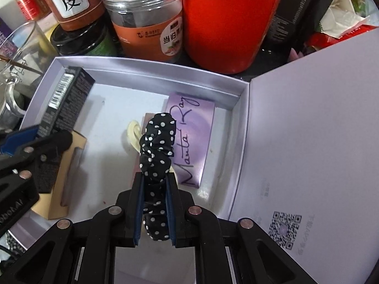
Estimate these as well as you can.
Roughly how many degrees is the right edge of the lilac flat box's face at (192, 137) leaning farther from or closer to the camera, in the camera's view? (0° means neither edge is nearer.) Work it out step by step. Normal (right, down, forward): x=0.09, y=-0.24, z=-0.97
Result: farther from the camera by 7°
